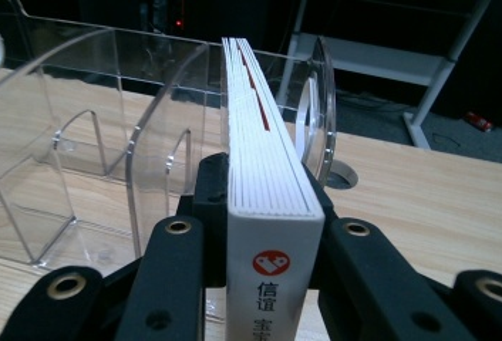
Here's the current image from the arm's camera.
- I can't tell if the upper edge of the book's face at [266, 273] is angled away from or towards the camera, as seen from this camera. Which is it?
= Towards the camera.
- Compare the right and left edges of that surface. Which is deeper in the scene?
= The right edge.
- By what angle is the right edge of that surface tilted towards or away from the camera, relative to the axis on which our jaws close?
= Away from the camera by 1 degree.
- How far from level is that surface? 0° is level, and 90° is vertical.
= 77 degrees.
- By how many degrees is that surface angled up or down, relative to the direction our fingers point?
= Down by 11 degrees.
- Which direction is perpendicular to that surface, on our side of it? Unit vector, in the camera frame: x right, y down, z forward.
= x=0.09, y=0.47, z=-0.88
